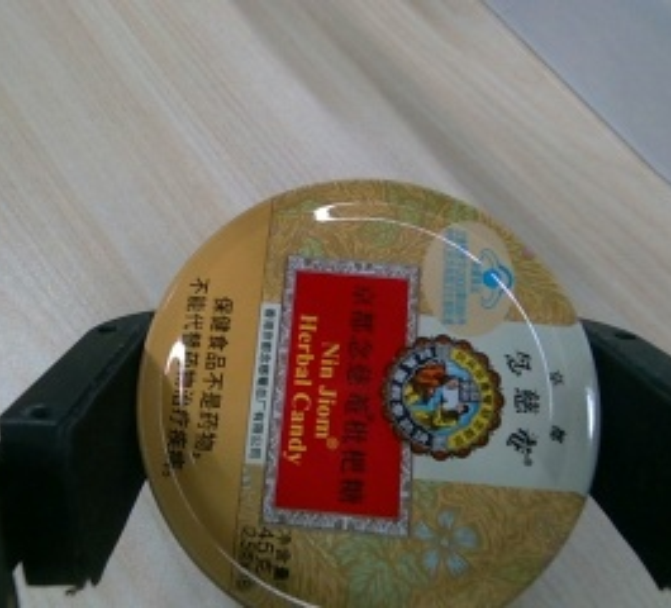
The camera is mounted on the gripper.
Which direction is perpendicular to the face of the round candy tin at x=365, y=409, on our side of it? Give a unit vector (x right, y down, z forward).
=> [0.04, -0.26, -0.97]
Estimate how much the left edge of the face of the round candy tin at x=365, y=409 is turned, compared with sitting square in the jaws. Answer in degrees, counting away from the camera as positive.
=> 2
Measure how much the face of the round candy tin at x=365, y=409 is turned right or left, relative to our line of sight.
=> right by 5°
